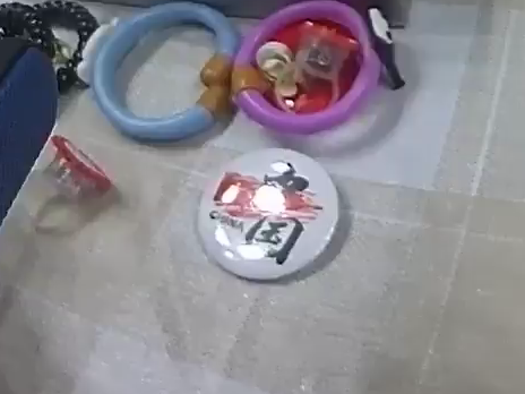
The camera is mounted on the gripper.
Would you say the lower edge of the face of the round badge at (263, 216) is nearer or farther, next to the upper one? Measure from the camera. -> Nearer
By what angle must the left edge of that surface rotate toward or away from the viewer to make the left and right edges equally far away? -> Turn it toward the viewer by 18 degrees
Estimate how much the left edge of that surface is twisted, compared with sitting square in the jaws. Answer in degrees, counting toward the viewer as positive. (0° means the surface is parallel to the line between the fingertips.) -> -11
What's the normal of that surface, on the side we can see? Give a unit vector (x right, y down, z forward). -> (-0.29, -0.38, -0.88)
